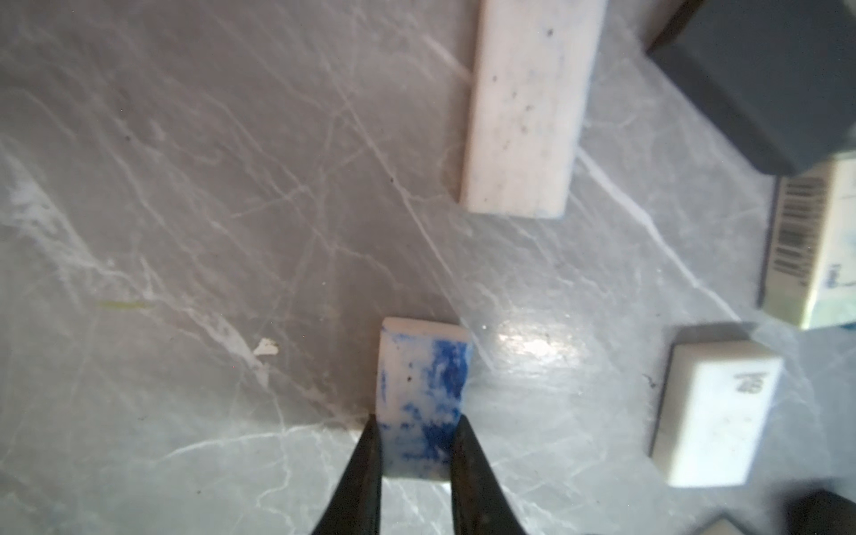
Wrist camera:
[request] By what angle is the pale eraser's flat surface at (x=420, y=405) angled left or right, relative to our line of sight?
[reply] left by 2 degrees
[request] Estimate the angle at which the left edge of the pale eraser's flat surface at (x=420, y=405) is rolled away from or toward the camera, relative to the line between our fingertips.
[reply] away from the camera by 2 degrees
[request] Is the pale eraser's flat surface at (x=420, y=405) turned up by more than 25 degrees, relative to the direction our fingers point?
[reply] no
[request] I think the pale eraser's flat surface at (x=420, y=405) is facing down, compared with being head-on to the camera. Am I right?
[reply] yes
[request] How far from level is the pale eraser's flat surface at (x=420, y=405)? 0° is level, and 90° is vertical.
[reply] 7 degrees
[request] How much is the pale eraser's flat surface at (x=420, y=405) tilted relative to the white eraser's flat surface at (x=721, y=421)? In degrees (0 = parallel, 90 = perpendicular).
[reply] 7 degrees
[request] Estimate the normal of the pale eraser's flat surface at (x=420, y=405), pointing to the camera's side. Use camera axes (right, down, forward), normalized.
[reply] x=0.00, y=0.20, z=-0.98
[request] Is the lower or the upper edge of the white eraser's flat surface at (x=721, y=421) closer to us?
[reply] the upper edge
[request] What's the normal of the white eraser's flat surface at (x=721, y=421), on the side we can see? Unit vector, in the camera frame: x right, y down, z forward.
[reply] x=0.01, y=0.32, z=-0.95
